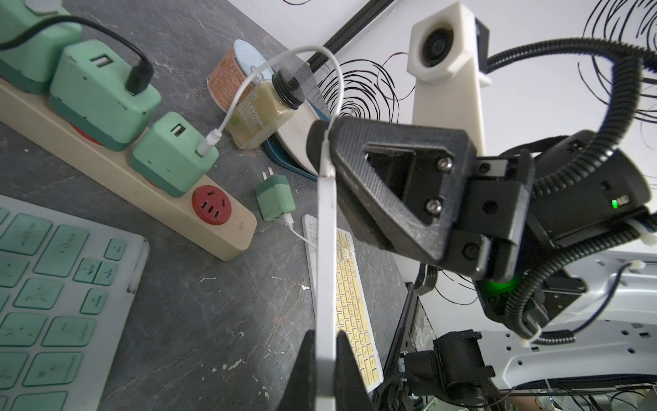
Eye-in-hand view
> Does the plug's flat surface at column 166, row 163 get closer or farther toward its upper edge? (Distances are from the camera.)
closer
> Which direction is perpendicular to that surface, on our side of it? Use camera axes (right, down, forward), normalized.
(-0.06, 0.64, -0.77)
